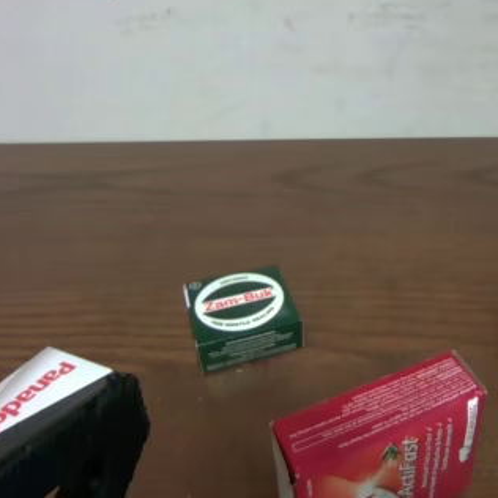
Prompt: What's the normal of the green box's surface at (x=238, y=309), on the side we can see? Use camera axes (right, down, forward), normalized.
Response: x=-0.07, y=-0.79, z=-0.61

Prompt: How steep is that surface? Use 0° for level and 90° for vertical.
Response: 4 deg.

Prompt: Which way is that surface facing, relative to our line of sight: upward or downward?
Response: Upward.

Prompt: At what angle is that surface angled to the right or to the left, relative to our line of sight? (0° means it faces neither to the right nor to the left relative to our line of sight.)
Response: To the left by 8 deg.

